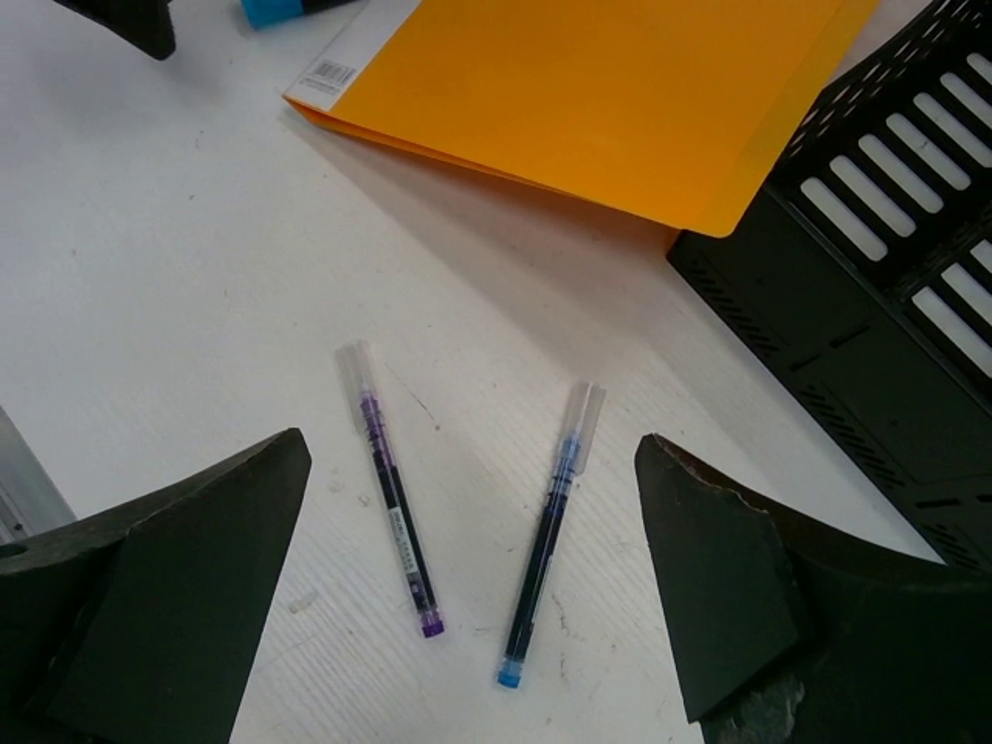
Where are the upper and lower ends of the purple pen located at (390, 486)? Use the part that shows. (348, 343) and (435, 635)
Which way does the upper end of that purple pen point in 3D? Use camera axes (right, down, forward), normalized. (-0.33, -0.89, 0.32)
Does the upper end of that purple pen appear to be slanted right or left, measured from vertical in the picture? Left
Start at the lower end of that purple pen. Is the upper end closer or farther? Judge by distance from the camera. Farther
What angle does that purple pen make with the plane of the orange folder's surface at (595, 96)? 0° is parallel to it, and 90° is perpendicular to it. 13°
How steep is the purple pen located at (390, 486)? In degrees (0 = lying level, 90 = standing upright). 4°
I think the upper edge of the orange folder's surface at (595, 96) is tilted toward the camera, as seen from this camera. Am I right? No
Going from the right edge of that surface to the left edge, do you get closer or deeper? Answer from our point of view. Deeper
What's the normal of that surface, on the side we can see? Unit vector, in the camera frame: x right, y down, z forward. (-0.24, -0.46, -0.85)
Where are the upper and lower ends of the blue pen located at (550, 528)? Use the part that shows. (591, 384) and (504, 685)
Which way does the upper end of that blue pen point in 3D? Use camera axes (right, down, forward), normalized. (0.30, -0.90, 0.32)
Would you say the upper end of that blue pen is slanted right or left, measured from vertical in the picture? Right
